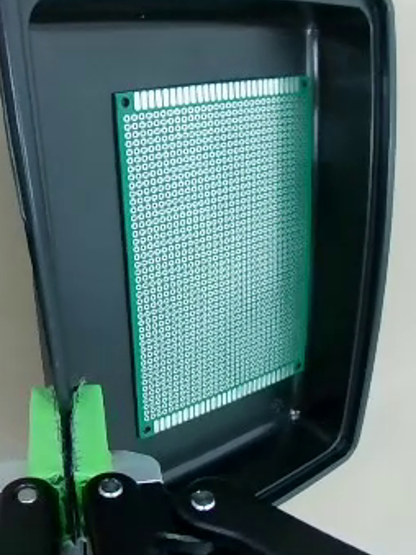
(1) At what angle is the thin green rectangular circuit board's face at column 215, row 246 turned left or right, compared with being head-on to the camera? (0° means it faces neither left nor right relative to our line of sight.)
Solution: 37° right
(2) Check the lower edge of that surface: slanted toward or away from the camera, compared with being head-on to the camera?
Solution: Away
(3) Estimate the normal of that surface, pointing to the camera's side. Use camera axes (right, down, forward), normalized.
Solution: (0.57, 0.30, -0.76)
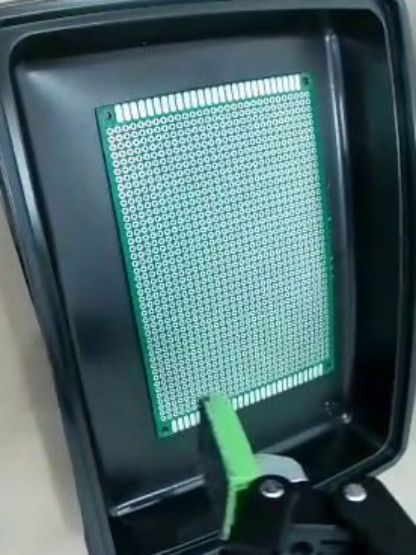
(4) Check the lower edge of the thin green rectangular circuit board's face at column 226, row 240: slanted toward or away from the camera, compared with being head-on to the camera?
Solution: Away
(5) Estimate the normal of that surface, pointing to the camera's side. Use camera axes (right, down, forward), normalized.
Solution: (0.45, 0.27, -0.85)
